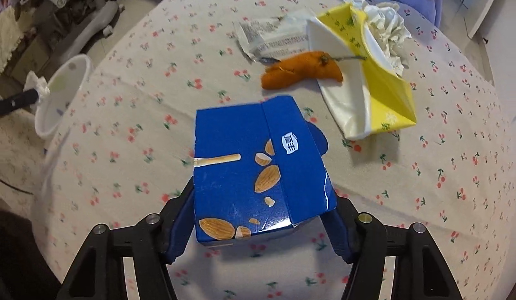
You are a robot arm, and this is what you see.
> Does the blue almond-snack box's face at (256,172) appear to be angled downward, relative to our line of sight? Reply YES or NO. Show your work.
Normal (right, down, forward): x=-0.01, y=-0.44, z=-0.90
Result: NO
